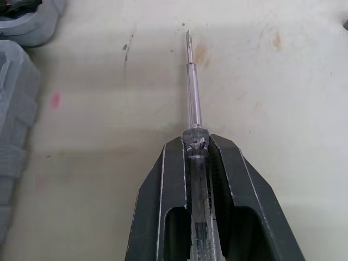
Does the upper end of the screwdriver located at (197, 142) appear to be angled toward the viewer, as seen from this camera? no
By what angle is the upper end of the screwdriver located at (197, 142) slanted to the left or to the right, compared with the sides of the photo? 4 deg to the left
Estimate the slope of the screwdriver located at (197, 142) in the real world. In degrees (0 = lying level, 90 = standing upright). 11 deg
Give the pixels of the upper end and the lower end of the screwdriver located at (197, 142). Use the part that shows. (188, 30) and (206, 260)
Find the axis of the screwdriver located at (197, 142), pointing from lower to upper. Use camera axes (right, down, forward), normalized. [-0.01, -0.84, 0.54]
